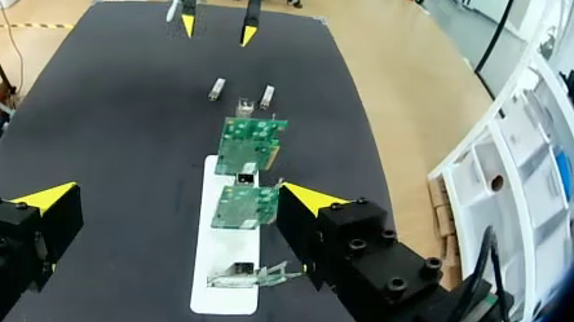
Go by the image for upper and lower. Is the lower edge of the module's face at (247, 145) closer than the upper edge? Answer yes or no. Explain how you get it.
Normal (right, down, forward): [0.12, 0.86, -0.49]
Result: no
